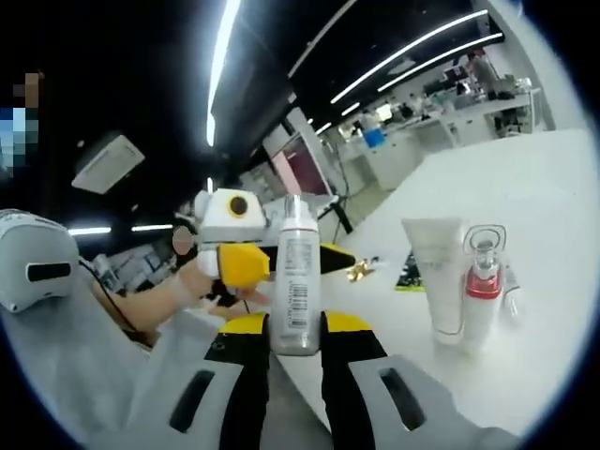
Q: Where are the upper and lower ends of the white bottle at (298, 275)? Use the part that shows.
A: (300, 194) and (295, 356)
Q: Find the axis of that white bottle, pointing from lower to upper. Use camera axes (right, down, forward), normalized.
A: (0.02, -0.82, 0.57)
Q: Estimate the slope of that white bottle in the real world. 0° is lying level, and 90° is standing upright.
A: 32 deg
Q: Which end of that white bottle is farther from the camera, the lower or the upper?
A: The upper end
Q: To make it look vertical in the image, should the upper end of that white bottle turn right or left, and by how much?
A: Turn it 2 deg left
